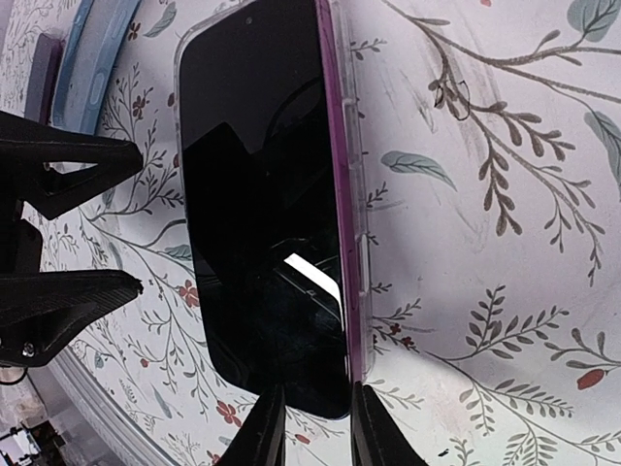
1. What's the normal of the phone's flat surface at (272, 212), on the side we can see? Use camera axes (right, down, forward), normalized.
x=-0.49, y=0.19, z=-0.85
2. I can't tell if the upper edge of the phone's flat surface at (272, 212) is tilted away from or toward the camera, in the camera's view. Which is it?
Toward the camera.
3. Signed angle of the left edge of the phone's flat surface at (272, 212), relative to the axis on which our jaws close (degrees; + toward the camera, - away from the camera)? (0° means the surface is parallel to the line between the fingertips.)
-29
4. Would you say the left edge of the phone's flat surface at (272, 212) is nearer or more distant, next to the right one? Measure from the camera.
More distant.
